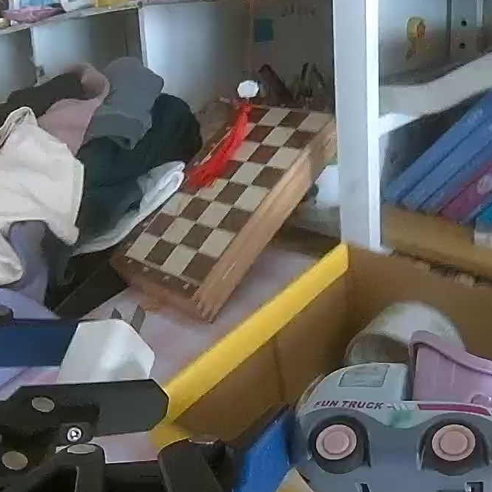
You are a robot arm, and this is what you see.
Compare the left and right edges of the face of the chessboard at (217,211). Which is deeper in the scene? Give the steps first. Normal (right, down, forward): (-0.39, -0.62, -0.68)
Result: left
